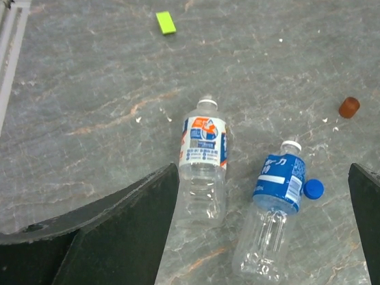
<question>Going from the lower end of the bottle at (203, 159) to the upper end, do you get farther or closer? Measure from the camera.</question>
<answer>Farther.</answer>
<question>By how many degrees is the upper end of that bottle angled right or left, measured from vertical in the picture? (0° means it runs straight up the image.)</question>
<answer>Right by 5°.</answer>
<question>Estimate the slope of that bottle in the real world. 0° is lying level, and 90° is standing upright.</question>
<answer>3°.</answer>
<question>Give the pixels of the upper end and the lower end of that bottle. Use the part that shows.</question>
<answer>(208, 95) and (197, 226)</answer>
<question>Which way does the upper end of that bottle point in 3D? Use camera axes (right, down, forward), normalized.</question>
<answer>[0.09, -0.90, 0.42]</answer>
